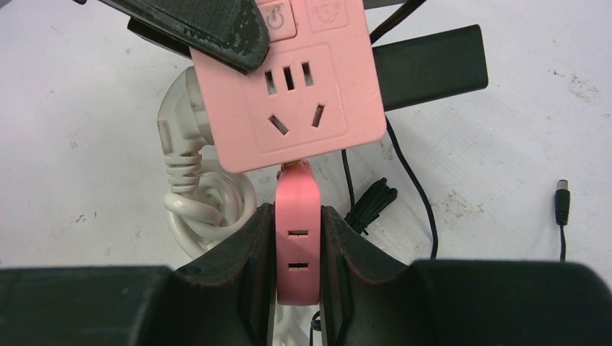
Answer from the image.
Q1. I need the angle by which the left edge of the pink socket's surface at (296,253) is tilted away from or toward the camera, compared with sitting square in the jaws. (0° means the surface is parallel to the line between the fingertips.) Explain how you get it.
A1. Normal (right, down, forward): [0.02, 0.17, -0.99]
Line between the fingertips: [1.00, 0.00, 0.01]
Result: Toward by 1°

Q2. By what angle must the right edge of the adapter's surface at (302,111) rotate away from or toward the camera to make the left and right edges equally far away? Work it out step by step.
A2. Normal (right, down, forward): [0.07, 0.17, -0.98]
Result: Turn it toward the camera by 3°

